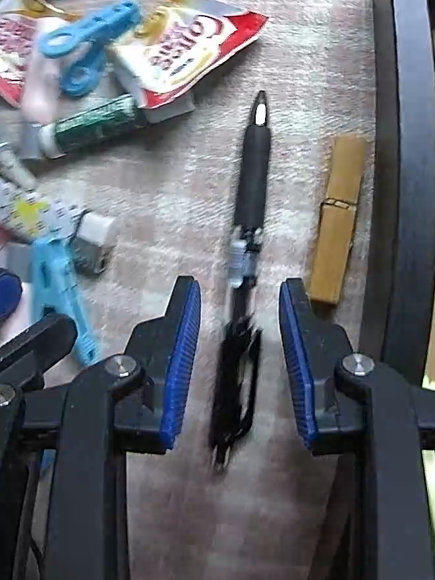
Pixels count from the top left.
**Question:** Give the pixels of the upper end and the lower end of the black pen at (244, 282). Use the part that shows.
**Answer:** (258, 90) and (227, 471)

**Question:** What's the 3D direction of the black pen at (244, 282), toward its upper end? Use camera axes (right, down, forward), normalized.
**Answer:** [0.08, -0.99, -0.11]

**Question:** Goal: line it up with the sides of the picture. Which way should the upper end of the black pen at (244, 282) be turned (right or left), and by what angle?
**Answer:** Turn it 5 deg left

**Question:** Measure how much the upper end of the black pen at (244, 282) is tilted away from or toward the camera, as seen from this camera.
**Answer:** 6 deg toward

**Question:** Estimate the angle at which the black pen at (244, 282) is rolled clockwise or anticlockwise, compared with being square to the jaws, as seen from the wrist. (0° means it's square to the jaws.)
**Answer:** 5 deg clockwise

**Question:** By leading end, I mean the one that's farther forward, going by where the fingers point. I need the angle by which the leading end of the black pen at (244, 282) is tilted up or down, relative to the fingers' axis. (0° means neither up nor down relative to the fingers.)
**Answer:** 66 deg up

